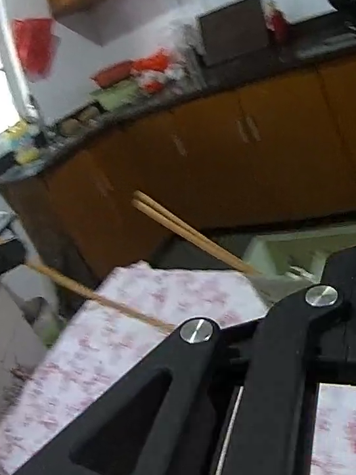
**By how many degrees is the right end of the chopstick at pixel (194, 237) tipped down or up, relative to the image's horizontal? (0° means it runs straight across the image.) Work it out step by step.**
Ends: right (258, 275); left (133, 195)
Result: down by 33°

